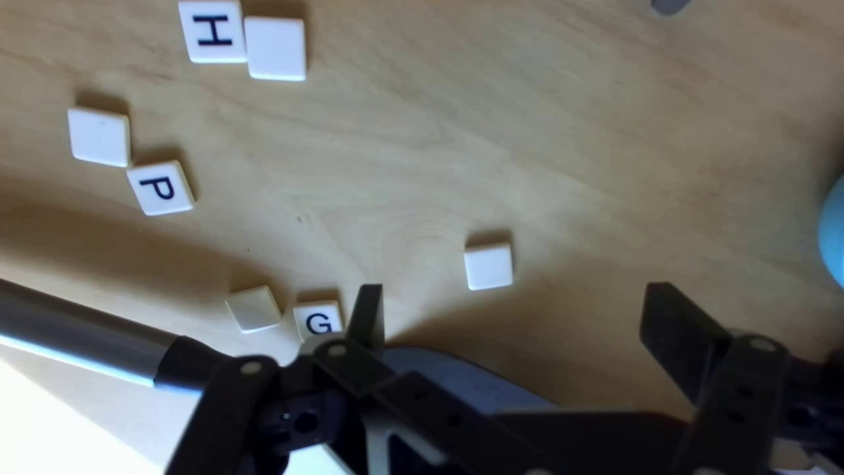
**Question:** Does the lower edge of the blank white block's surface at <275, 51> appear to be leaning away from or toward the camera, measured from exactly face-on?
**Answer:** Away

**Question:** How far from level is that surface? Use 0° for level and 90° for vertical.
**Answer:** 1 degree

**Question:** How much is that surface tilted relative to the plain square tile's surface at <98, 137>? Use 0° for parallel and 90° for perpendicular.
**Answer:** 2 degrees

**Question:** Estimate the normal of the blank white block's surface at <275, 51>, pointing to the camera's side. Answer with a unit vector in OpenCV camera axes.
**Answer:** [-0.01, 0.47, -0.88]

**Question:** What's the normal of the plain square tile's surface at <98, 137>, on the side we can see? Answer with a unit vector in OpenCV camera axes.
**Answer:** [0.00, 0.45, -0.90]

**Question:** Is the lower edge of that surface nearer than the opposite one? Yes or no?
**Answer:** No

